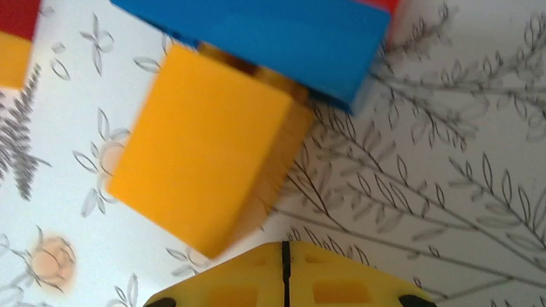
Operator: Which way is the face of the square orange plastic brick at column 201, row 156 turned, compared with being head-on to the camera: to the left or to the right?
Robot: Left
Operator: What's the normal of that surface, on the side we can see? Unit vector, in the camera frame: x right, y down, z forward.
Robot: [-0.24, 0.01, -0.97]
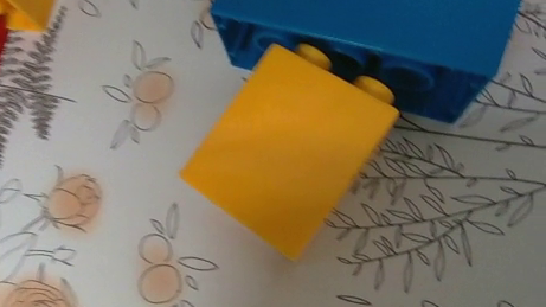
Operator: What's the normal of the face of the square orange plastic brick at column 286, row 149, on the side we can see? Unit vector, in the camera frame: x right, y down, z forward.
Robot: [-0.10, -0.26, -0.96]
